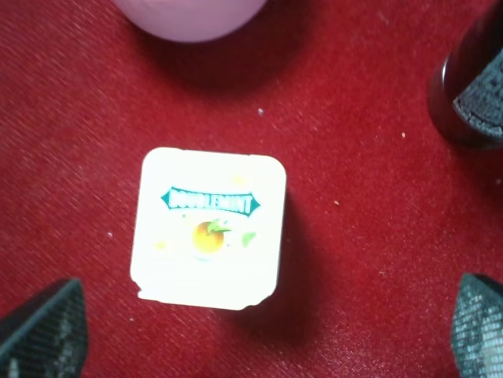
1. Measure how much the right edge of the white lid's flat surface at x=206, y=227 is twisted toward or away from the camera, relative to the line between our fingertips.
5° toward the camera.
